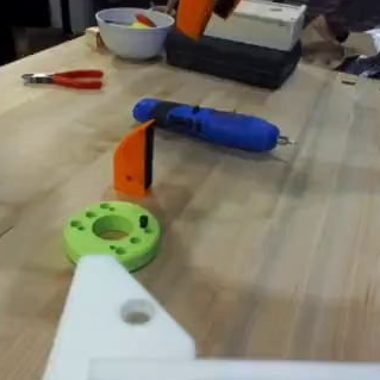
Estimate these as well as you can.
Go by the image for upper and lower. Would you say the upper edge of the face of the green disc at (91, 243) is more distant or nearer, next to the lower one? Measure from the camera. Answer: more distant
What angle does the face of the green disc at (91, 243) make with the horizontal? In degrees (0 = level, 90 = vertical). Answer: 1°
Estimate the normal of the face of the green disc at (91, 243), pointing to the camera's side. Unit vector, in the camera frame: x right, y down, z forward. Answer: x=0.08, y=-0.82, z=-0.57
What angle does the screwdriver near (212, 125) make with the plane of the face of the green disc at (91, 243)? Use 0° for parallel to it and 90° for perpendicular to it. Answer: 1°
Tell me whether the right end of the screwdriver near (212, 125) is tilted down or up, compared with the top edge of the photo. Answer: down
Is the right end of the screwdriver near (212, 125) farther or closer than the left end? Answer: closer
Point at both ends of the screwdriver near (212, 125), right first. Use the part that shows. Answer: (291, 144) and (133, 106)
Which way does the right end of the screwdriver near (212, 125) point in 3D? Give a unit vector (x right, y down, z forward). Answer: x=0.93, y=0.26, z=-0.27
